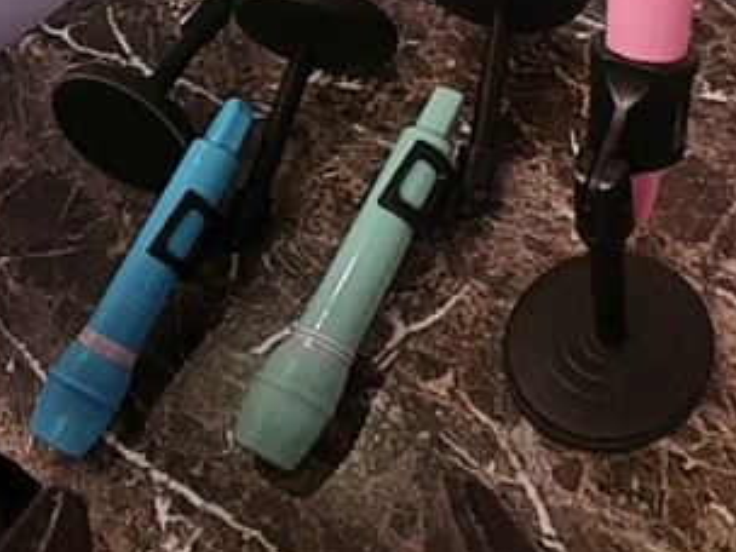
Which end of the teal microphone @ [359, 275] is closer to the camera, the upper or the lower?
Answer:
the lower end
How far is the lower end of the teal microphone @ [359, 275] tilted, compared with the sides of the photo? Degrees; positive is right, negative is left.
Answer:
-28
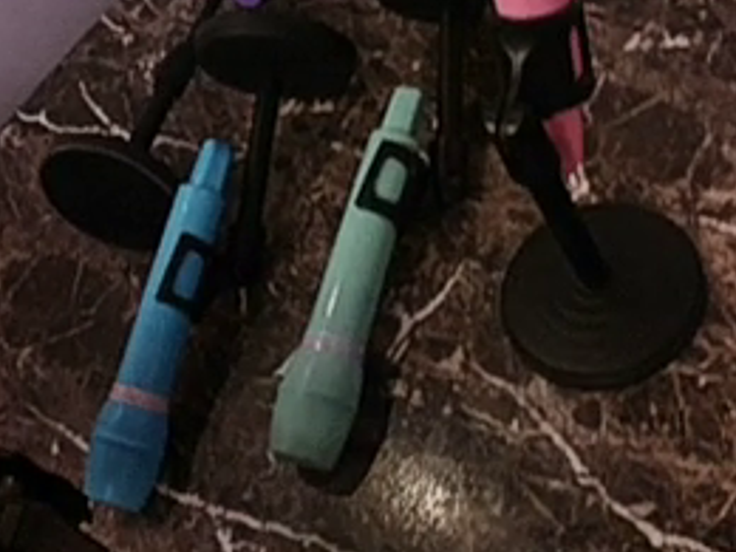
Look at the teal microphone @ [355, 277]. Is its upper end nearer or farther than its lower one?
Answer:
farther
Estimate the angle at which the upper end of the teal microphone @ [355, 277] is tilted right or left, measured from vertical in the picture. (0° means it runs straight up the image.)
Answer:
18 degrees right
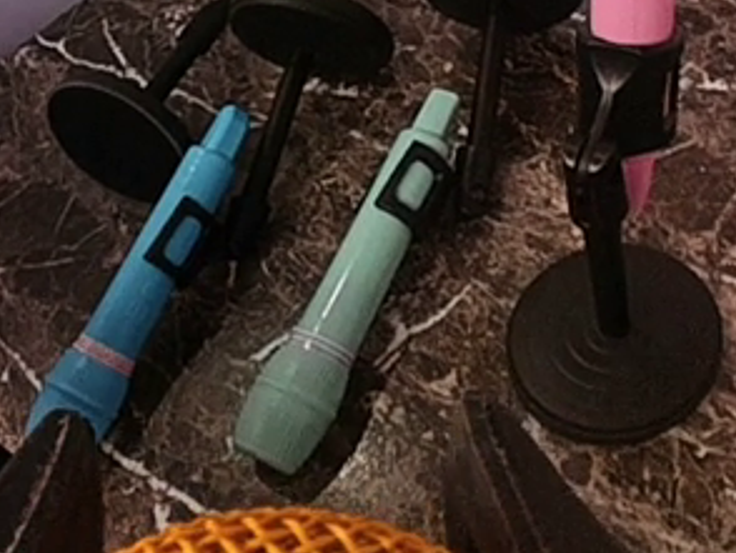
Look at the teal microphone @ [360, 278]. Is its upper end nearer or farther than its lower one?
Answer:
farther
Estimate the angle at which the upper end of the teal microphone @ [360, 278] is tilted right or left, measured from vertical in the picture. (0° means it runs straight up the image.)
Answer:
27 degrees right
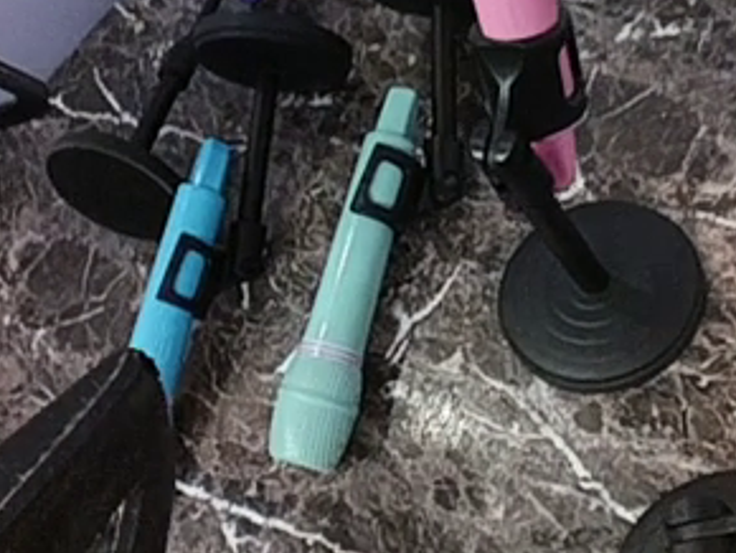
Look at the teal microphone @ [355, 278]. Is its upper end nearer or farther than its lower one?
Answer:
farther
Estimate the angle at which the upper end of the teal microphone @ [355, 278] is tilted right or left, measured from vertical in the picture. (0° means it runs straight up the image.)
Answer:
16 degrees right
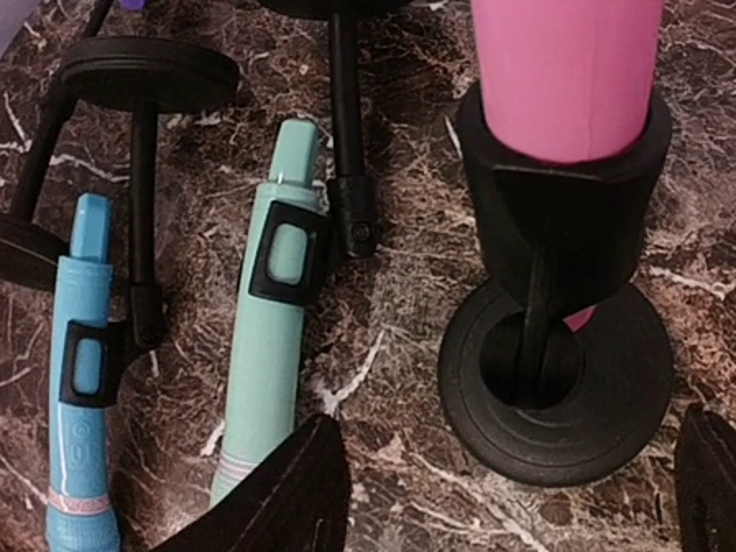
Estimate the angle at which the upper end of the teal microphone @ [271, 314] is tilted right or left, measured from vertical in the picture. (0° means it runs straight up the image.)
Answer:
10 degrees right
